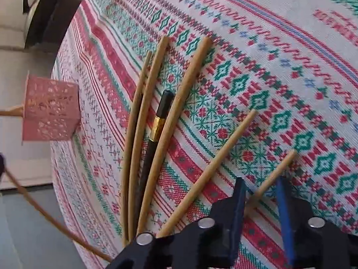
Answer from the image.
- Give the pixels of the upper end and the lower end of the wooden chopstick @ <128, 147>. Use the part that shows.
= <151, 51> and <125, 246>
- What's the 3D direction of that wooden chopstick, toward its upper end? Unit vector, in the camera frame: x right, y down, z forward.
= x=0.22, y=-0.96, z=-0.17
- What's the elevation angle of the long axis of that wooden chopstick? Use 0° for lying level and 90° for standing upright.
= 1°
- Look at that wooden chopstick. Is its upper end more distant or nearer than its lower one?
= nearer
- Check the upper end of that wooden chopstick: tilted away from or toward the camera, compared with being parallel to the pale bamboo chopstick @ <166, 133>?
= away
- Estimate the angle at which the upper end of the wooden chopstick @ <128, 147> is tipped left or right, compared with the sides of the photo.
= 7° right
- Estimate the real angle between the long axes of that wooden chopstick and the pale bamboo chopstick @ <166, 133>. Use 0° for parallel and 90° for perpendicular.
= 12°
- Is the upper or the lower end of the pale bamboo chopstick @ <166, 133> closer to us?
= upper
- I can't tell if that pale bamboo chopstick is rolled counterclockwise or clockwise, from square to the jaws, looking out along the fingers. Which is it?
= clockwise
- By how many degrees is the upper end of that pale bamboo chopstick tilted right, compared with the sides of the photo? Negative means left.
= 19
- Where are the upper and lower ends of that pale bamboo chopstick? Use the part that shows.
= <209, 37> and <139, 234>
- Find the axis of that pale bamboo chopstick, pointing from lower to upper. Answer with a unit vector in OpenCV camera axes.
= x=0.35, y=-0.88, z=-0.32
